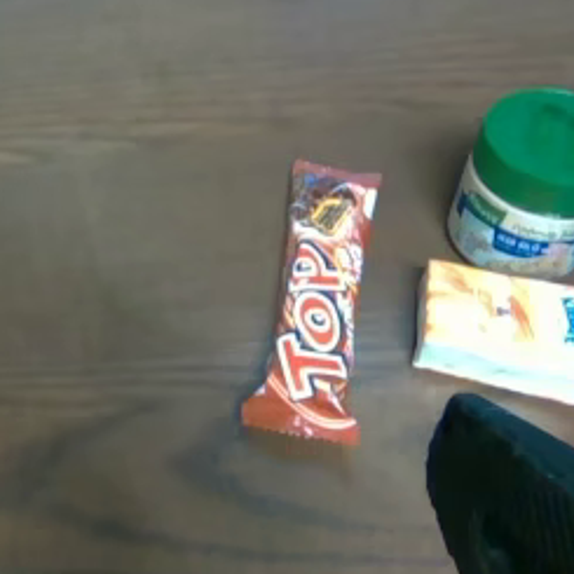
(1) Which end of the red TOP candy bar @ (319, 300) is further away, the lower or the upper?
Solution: upper
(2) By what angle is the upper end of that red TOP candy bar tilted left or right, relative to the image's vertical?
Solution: right by 7°
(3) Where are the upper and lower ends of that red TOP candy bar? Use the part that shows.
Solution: (336, 167) and (301, 439)
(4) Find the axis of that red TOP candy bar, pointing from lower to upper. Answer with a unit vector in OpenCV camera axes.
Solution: [0.15, -0.84, 0.52]
